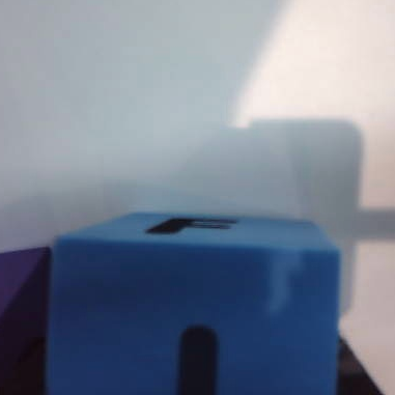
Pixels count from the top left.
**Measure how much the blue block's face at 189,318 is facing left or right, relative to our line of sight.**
left by 7 deg

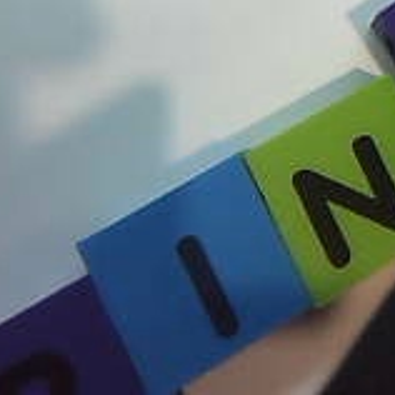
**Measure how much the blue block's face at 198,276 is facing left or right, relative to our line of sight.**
left by 5 deg

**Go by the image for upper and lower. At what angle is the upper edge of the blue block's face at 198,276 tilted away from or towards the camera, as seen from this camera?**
towards by 6 deg

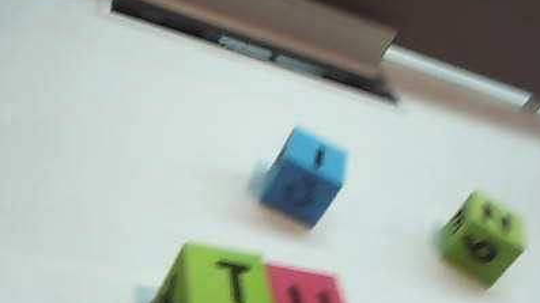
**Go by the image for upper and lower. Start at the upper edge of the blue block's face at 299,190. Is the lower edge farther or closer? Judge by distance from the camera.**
farther

